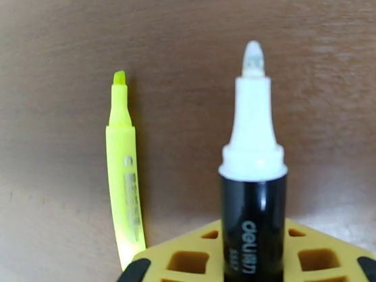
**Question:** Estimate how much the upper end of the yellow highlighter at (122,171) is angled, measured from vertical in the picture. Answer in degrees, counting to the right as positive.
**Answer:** -4

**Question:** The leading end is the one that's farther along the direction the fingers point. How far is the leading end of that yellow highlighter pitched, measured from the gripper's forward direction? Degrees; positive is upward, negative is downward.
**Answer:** 55

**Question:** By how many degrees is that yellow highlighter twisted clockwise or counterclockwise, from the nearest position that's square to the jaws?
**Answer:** counterclockwise by 2°

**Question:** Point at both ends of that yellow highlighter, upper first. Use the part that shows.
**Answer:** (122,71) and (135,269)

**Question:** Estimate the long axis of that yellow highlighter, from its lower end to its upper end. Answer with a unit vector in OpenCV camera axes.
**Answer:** x=-0.01, y=-1.00, z=-0.05

